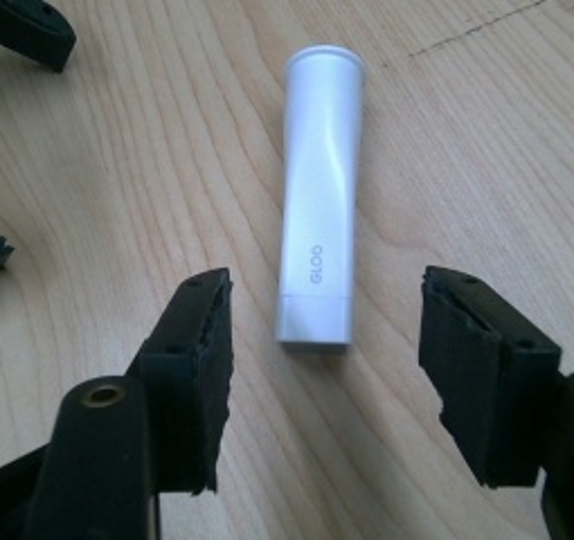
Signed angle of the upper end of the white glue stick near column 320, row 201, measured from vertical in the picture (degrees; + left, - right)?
-3
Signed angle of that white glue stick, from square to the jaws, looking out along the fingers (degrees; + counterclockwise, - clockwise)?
-5
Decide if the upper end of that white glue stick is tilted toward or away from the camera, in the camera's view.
away
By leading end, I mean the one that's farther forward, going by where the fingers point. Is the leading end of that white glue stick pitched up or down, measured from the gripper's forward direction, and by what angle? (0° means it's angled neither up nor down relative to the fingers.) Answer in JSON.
{"direction": "up", "degrees": 54}
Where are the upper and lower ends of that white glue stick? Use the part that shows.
column 328, row 46 and column 313, row 344
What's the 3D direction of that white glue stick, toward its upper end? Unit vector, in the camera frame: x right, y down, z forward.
x=0.07, y=-0.95, z=0.32
